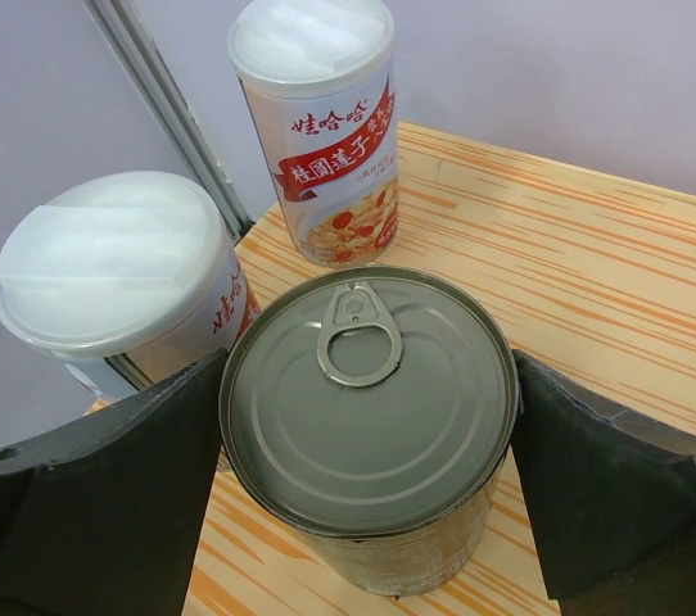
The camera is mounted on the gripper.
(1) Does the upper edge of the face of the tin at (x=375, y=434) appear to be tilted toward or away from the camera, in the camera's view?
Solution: Away from the camera.
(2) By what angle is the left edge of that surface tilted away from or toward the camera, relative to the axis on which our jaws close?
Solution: Away from the camera by 7°.
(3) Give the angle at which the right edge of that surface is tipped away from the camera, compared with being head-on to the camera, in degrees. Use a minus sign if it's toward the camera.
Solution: -7
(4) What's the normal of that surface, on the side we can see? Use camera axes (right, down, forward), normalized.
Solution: (-0.16, -0.57, -0.80)
